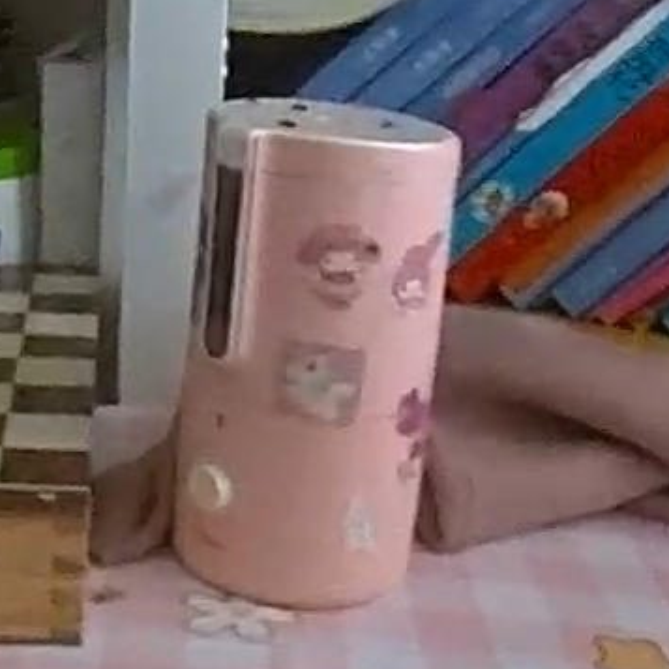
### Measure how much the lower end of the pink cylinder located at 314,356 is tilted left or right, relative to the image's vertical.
8° left.

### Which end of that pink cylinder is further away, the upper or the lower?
Lower.

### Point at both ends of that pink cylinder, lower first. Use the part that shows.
278,608 and 345,106

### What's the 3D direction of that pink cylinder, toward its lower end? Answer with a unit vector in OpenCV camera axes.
[-0.14, 0.94, 0.30]

